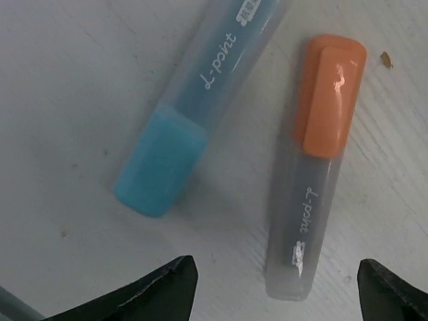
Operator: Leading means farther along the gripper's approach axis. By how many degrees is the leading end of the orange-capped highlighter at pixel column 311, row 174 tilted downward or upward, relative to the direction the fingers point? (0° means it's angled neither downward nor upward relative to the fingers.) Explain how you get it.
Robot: Ends: upper column 341, row 37; lower column 284, row 300
Axis, lower to upper (right, down, forward): (0.10, -0.94, -0.32)
Fingers: (0.15, -0.65, 0.74)
Result: 66 degrees up.
